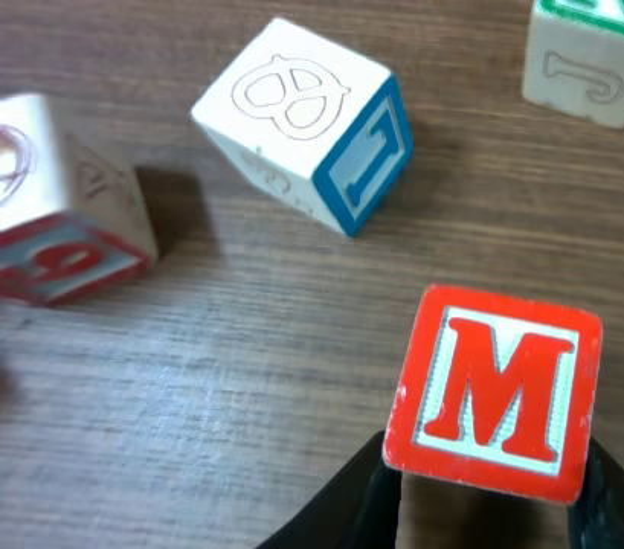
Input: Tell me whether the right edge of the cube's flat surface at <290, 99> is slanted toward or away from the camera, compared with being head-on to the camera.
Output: toward the camera
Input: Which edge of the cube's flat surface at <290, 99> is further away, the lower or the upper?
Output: the upper edge
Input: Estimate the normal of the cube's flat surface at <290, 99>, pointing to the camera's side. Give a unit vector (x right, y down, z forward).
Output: x=-0.33, y=-0.31, z=-0.89
